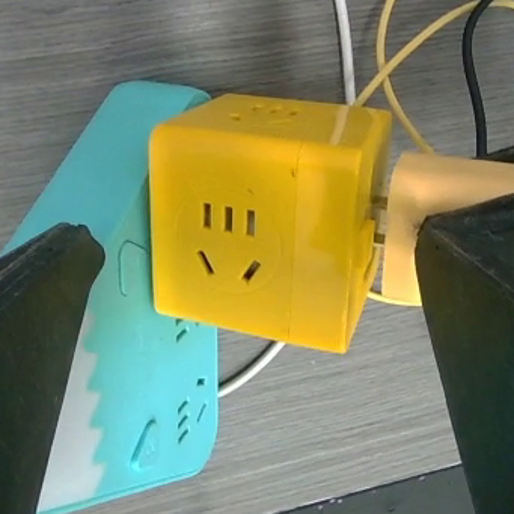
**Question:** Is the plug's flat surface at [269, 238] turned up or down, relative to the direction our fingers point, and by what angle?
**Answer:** 36° up

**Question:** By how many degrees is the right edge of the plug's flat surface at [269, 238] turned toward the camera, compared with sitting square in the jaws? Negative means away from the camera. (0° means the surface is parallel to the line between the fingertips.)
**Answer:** 19

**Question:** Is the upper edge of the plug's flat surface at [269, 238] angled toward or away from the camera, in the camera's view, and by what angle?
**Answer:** 22° toward

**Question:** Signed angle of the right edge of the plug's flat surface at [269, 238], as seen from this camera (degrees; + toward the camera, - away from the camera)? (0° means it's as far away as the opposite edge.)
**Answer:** 19

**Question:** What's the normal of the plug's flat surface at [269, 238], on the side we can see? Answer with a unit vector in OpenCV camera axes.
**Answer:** (-0.32, 0.38, -0.87)

